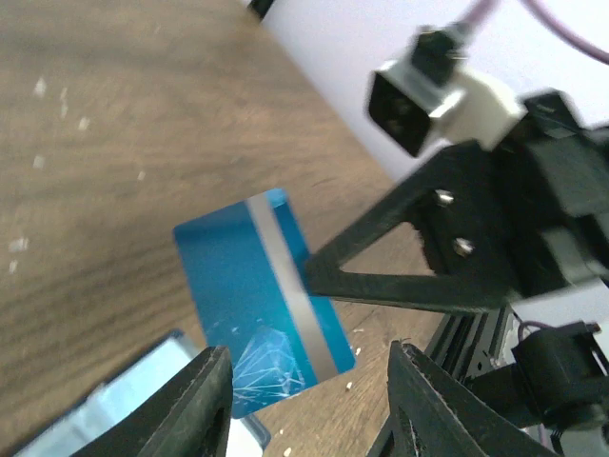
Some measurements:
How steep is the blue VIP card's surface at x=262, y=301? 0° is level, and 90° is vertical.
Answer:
45 degrees
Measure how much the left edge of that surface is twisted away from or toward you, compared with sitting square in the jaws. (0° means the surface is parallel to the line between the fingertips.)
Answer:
1 degree away from me
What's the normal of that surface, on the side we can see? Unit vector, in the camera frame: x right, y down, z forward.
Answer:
(-0.03, -0.30, -0.95)
